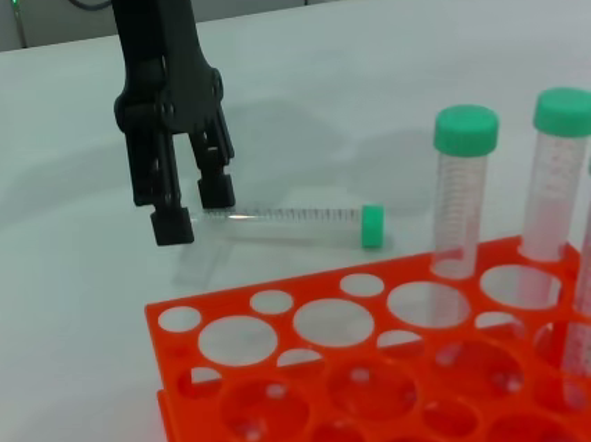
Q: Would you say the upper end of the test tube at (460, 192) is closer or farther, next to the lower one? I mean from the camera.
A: Closer.
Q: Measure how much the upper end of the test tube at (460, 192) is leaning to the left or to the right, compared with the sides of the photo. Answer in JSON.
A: {"direction": "right", "degrees": 4}
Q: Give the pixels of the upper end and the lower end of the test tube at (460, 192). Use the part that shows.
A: (467, 105) and (453, 278)
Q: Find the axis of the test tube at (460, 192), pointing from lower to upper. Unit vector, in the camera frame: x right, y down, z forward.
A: x=-0.04, y=-0.82, z=-0.58
